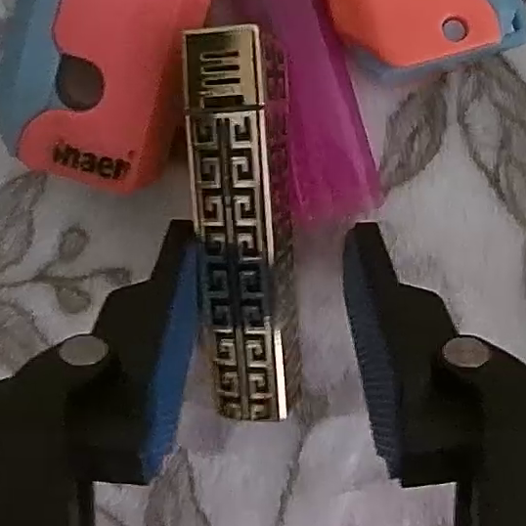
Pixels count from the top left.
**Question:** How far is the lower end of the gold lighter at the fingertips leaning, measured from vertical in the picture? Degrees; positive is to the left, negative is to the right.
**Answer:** -5

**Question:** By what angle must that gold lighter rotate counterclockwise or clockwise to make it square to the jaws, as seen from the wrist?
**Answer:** Turn it CW by 5 degrees.

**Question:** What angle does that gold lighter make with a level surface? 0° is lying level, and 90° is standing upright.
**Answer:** 6 degrees.

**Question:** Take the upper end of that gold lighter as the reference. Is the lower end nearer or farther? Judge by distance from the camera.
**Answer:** Farther.

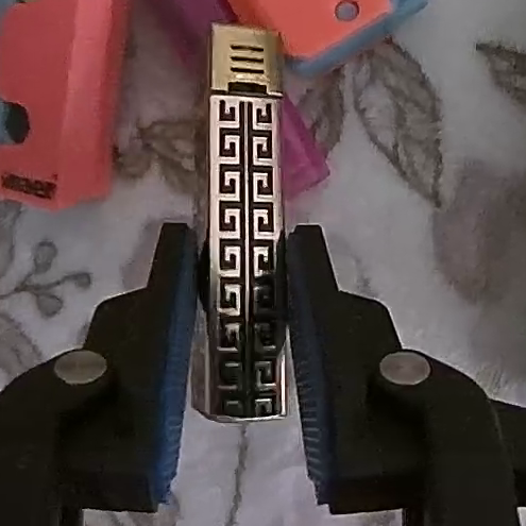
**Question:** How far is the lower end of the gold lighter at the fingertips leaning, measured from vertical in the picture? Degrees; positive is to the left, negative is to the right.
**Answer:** 1

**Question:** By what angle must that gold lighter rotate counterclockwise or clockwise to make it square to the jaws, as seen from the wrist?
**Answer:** Turn it CCW by 1 degree.

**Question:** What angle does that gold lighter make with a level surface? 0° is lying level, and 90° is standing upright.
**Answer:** 6 degrees.

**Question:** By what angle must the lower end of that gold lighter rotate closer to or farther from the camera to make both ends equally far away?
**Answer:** Turn it farther from the camera by 5 degrees.

